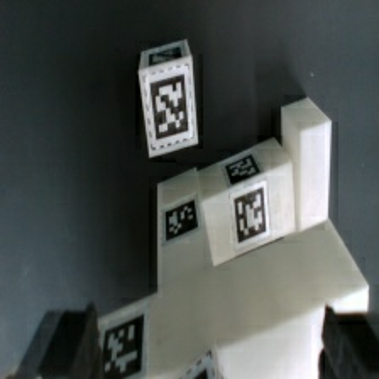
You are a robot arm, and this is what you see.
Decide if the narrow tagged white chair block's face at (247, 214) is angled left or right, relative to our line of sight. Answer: right
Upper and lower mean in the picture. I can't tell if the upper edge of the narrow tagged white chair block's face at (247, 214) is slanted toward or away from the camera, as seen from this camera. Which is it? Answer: toward
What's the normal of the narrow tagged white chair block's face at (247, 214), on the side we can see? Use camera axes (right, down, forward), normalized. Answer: x=0.12, y=0.39, z=-0.91
